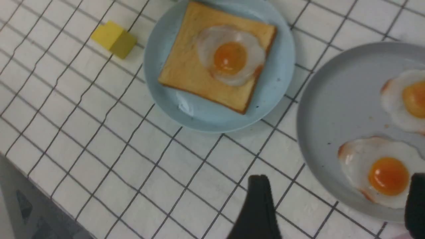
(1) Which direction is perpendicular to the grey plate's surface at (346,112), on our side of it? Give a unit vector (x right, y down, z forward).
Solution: x=-0.24, y=-0.20, z=-0.95
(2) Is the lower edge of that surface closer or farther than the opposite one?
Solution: Closer
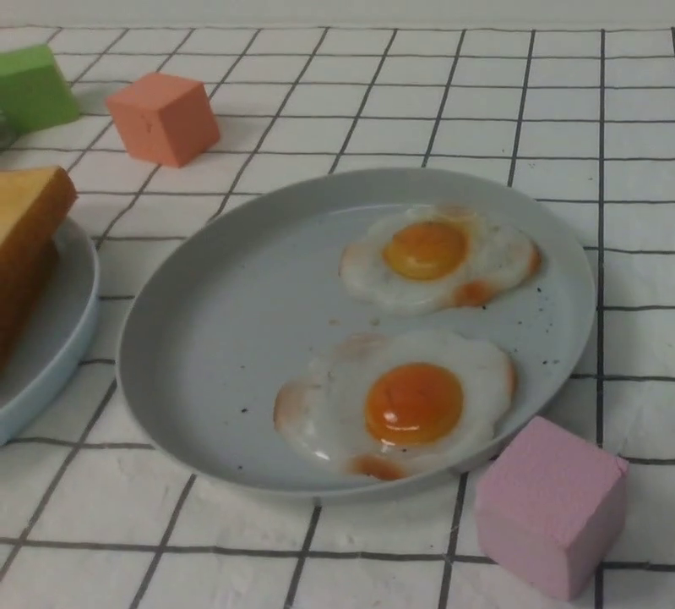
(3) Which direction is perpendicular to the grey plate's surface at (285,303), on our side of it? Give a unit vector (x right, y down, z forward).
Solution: x=-0.28, y=-0.71, z=-0.65
